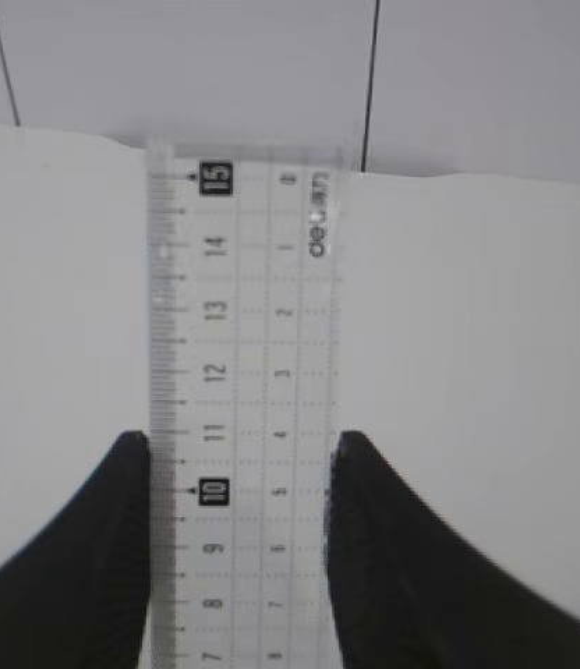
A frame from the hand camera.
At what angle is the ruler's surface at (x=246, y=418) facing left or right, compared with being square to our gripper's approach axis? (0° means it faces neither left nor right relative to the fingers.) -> 0 degrees.
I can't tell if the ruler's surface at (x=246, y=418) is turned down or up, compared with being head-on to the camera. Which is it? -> Down.
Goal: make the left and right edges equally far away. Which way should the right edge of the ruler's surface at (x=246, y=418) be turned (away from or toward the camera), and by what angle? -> Turn it 1 degree toward the camera.
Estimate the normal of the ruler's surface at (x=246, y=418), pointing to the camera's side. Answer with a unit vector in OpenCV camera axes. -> [0.09, 0.23, -0.97]
